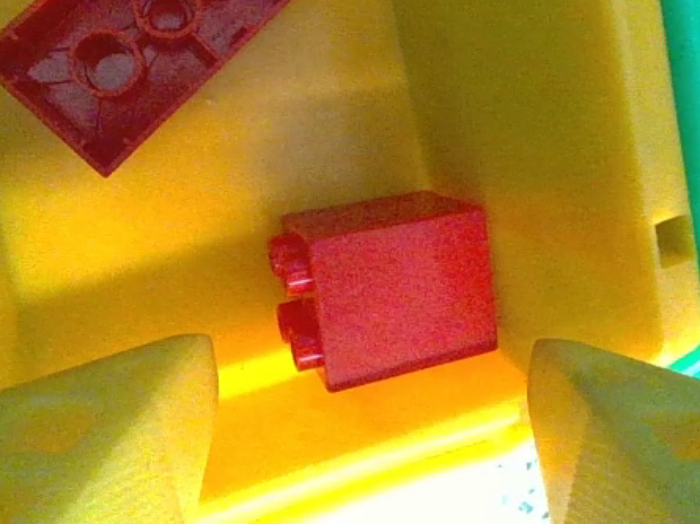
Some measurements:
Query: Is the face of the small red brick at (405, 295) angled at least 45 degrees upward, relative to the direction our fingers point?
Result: No
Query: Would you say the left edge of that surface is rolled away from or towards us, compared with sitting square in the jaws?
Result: Towards
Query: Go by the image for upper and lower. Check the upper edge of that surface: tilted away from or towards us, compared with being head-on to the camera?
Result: Towards
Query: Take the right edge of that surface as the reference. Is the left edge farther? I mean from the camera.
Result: No
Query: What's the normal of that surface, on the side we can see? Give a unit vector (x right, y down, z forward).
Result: [0.23, 0.21, -0.95]
